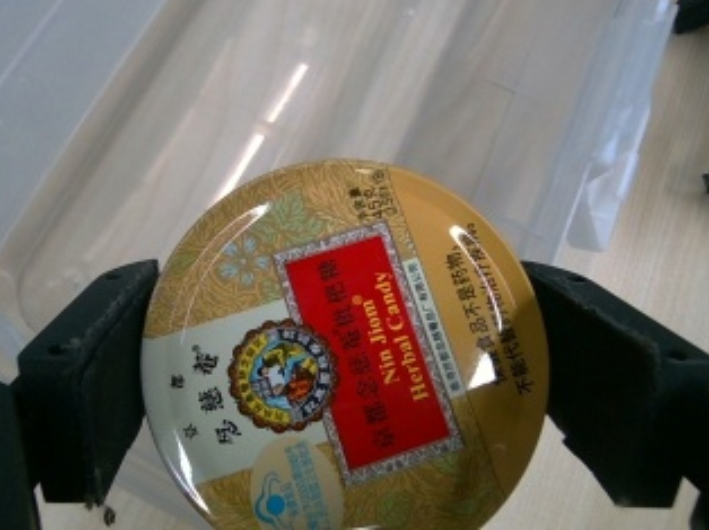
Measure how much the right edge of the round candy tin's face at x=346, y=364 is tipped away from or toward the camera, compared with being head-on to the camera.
away from the camera by 8°

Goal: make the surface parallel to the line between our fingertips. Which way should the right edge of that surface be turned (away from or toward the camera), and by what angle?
turn it toward the camera by 2°

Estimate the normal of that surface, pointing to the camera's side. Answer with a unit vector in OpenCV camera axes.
x=0.15, y=-0.10, z=-0.98

